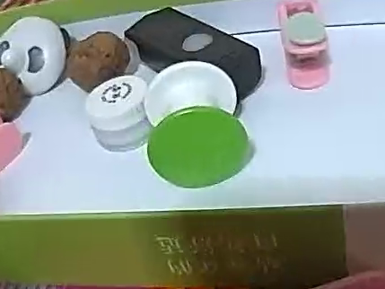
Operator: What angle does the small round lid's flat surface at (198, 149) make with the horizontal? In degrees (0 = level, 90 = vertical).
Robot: 82°
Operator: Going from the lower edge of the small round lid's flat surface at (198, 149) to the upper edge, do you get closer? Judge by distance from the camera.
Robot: yes
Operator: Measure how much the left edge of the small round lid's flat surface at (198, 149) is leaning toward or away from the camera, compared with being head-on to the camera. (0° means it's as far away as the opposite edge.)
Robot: toward the camera by 8°
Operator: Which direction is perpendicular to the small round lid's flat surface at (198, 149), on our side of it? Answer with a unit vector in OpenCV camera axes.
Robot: x=0.10, y=0.52, z=-0.85
